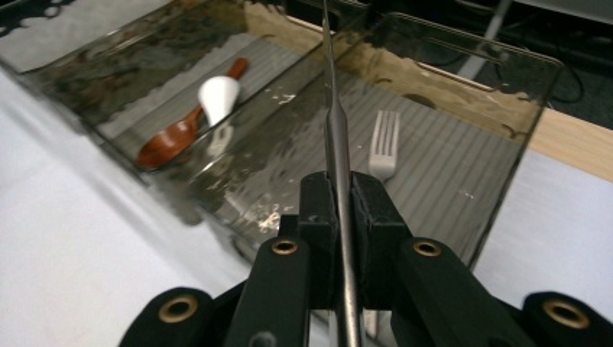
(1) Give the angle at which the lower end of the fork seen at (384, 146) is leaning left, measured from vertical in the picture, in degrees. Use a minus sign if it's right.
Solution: 6
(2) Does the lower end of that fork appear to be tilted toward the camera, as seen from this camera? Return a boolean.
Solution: true
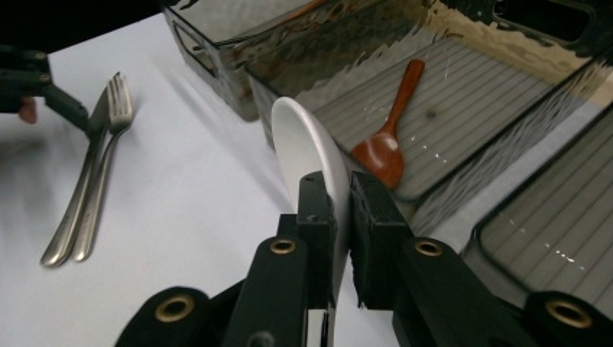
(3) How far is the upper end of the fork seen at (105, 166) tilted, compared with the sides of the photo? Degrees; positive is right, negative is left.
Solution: 15
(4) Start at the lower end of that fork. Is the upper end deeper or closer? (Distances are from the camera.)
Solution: deeper
